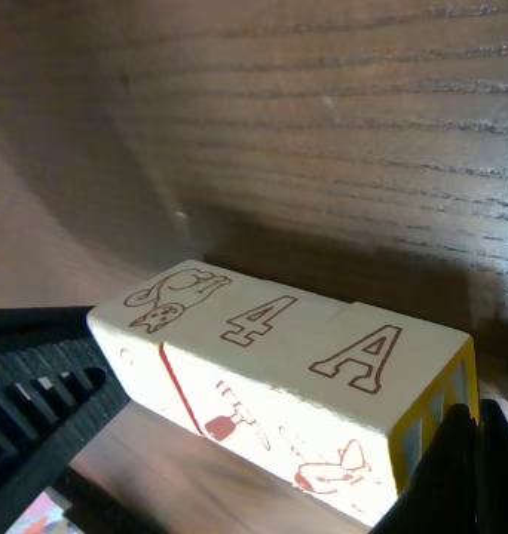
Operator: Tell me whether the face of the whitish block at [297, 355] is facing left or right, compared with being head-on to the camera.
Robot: Left
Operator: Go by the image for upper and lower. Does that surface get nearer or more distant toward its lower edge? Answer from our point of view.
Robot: Nearer
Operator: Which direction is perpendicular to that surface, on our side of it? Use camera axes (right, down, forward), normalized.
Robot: x=-0.27, y=-0.85, z=-0.44
